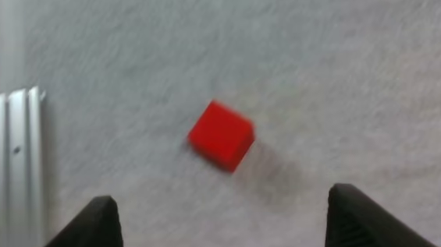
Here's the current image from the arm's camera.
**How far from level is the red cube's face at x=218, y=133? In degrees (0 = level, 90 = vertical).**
4°

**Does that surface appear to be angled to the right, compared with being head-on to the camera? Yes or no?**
No

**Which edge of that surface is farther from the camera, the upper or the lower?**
Upper

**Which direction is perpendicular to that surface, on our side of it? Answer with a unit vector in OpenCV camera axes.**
[-0.19, -0.34, -0.92]

